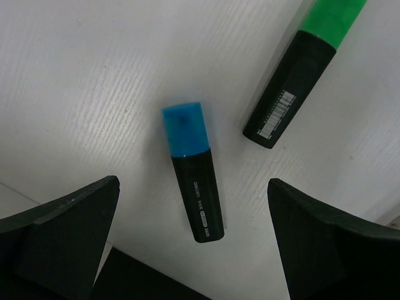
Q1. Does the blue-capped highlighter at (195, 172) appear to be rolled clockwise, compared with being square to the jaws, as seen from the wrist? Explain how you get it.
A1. Ends: upper (180, 104); lower (211, 241)
Axis, lower to upper (right, down, forward): [-0.20, -0.93, -0.32]
Fingers: [0.01, -0.76, 0.65]
Result: no

